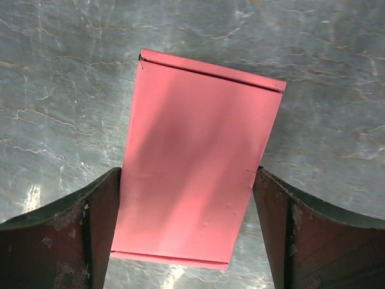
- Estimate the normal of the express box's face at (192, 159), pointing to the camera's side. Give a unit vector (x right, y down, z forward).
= x=0.08, y=0.26, z=-0.96
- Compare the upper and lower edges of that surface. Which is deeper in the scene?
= lower
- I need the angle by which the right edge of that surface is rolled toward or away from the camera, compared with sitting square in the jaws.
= away by 4 degrees
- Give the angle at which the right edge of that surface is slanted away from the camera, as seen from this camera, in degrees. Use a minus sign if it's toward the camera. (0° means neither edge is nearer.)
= 5
